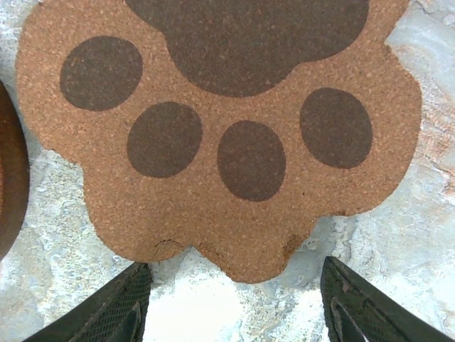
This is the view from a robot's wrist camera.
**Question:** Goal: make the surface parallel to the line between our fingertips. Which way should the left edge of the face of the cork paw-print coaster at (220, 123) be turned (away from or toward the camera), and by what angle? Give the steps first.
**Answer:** Normal (right, down, forward): [-0.03, 0.19, -0.98]
Line between the fingertips: [1.00, -0.01, -0.03]
Result: 0 degrees.

